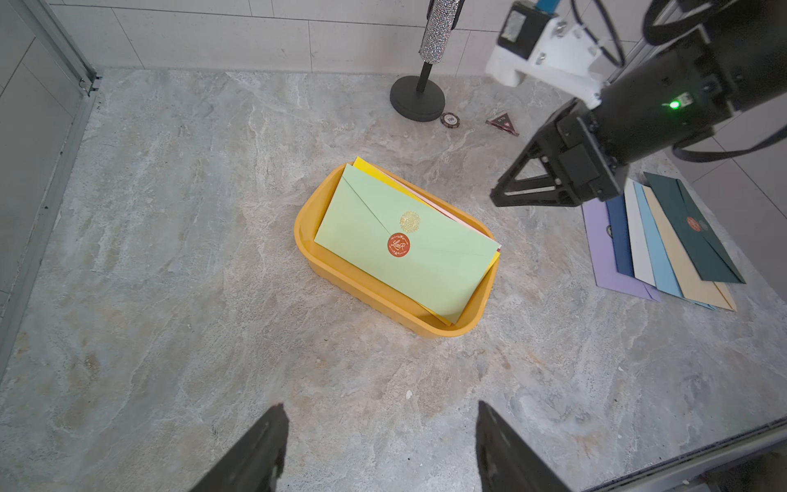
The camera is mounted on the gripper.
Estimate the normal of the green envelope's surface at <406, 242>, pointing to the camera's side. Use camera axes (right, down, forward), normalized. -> (-0.17, 0.14, -0.97)
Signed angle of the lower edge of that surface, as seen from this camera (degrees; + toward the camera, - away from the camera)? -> -8
